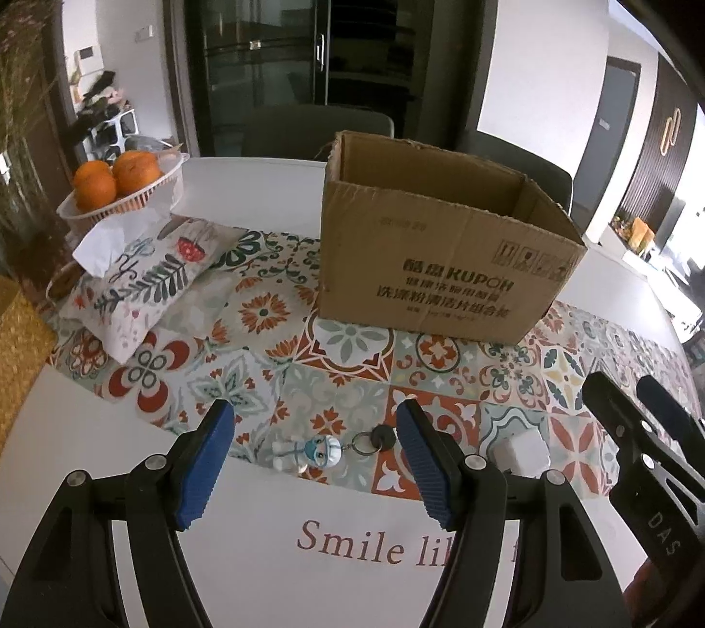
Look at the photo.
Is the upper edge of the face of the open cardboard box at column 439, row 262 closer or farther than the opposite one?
Closer.

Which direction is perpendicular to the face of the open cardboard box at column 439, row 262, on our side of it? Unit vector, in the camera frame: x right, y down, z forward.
(-0.09, 0.77, -0.64)

